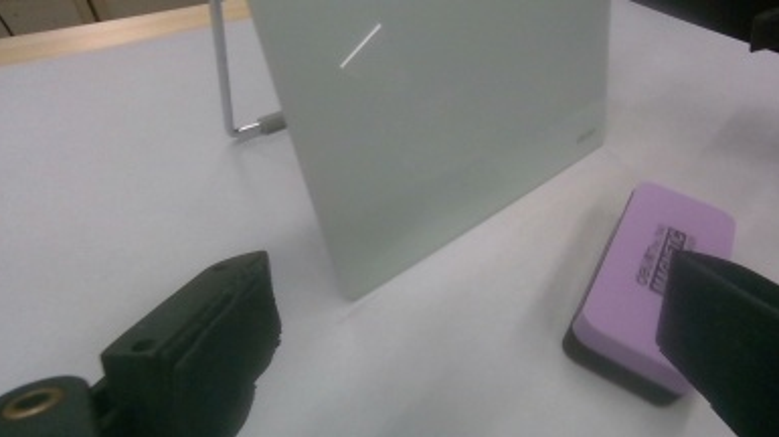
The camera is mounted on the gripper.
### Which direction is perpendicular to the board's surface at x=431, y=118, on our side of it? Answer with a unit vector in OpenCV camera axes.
[0.61, 0.27, -0.75]

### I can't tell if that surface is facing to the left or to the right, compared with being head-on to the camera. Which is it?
Right

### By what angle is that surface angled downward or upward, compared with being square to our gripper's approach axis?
7° down

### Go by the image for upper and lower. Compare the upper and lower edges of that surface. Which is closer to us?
Upper

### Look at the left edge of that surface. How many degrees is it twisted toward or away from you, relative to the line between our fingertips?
41° toward

